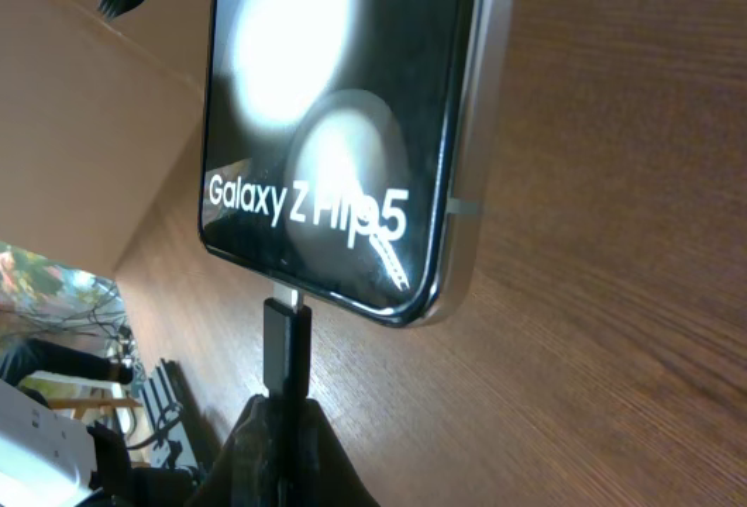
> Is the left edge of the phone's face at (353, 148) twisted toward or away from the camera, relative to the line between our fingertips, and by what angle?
away by 49°
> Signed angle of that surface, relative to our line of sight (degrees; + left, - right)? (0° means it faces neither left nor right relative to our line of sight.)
43
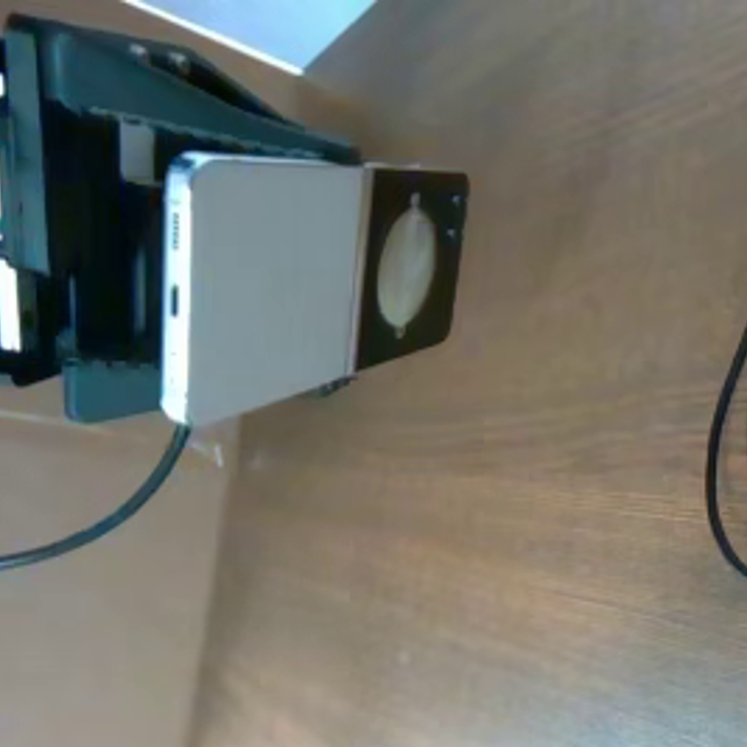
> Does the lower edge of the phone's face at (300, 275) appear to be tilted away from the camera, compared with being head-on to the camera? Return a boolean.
true
